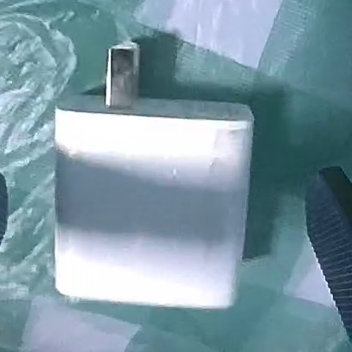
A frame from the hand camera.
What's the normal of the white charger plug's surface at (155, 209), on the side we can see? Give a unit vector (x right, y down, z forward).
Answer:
(-0.04, 0.30, -0.95)
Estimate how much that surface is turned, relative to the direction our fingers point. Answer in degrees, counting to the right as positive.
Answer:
-4
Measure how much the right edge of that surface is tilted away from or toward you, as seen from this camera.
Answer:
5° toward me
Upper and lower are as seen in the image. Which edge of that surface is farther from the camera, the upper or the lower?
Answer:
The lower edge
